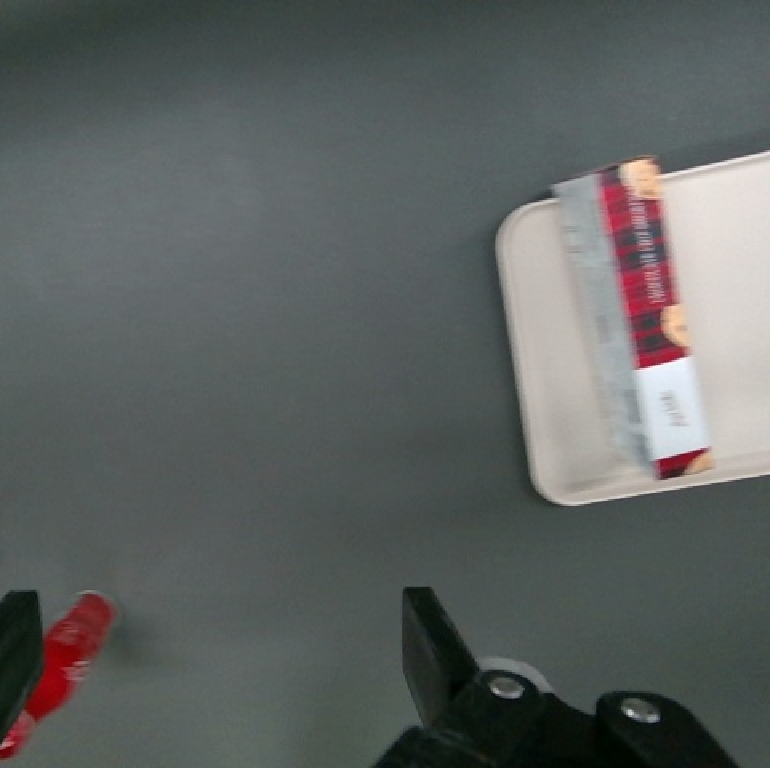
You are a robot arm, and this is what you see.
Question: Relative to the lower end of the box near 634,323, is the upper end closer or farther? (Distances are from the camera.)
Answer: closer

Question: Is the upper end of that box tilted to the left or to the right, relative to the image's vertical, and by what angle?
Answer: left by 11°

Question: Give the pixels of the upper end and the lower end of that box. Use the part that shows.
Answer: 605,167 and 663,479

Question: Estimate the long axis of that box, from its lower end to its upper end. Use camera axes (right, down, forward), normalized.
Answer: [-0.25, -0.94, -0.22]

